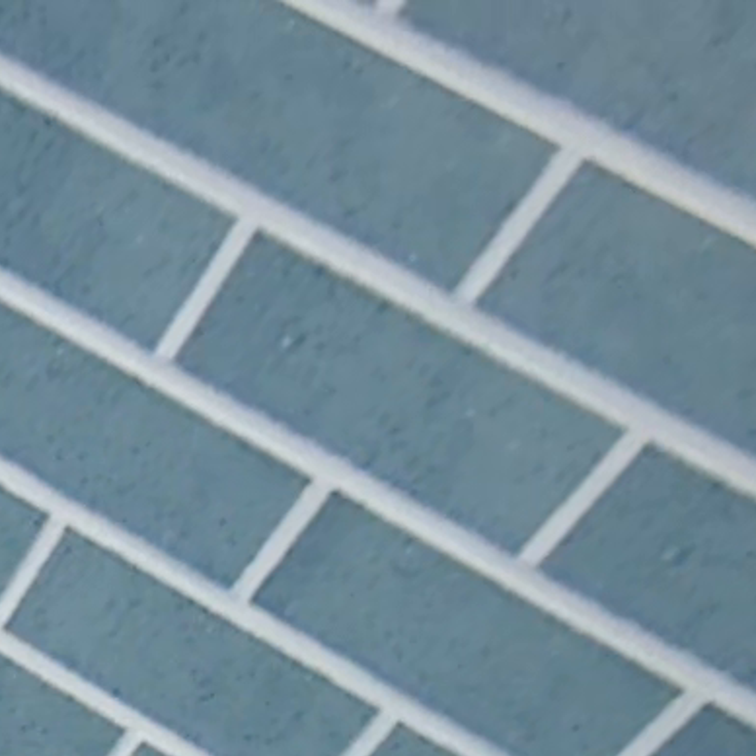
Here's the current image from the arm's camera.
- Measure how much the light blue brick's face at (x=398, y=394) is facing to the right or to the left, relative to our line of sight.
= right by 4 degrees
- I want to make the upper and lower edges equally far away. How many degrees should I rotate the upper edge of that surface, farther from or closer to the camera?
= turn it farther from the camera by 6 degrees
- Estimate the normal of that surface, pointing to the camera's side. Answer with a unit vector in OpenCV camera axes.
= x=0.05, y=0.10, z=-0.99
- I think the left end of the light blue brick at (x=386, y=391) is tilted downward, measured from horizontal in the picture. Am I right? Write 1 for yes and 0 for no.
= 0
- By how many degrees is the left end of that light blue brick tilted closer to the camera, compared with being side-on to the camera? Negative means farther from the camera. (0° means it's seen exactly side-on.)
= 6
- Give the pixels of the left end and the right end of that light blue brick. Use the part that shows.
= (x=215, y=293) and (x=567, y=495)
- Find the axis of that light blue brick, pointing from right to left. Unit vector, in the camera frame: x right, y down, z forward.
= x=-0.82, y=-0.56, z=-0.10
